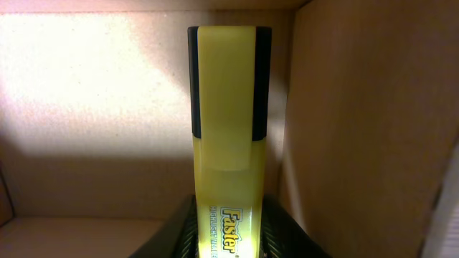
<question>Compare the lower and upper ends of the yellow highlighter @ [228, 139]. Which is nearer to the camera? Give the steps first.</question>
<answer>Ends: upper [230, 26]; lower [227, 257]
Axis, lower to upper (right, down, forward): [0.01, -0.97, -0.25]
Result: Upper</answer>
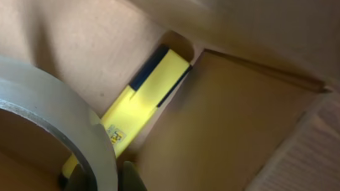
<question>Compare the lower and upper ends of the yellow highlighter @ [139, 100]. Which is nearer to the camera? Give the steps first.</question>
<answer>Ends: upper [175, 53]; lower [103, 147]
Axis, lower to upper (right, down, forward): [0.61, -0.78, -0.11]
Result: Upper</answer>
